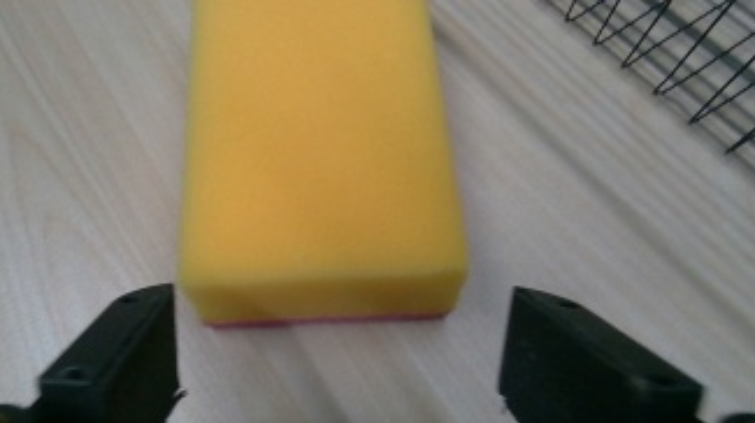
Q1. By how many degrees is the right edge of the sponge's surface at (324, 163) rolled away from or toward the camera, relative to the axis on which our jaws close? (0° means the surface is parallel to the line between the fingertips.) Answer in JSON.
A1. {"direction": "toward", "degrees": 6}

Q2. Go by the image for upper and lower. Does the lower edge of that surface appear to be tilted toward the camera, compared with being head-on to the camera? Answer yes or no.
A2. yes

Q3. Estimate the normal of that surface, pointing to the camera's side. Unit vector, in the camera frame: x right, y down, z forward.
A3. x=0.05, y=-0.47, z=-0.88

